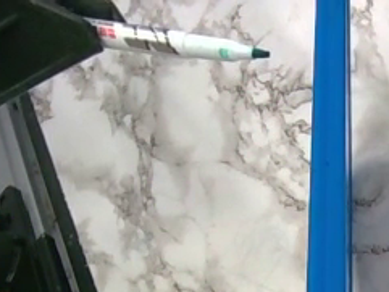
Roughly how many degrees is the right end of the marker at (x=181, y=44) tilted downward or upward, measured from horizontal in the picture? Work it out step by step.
Ends: right (x=268, y=56); left (x=88, y=31)
Result: 8 deg down.
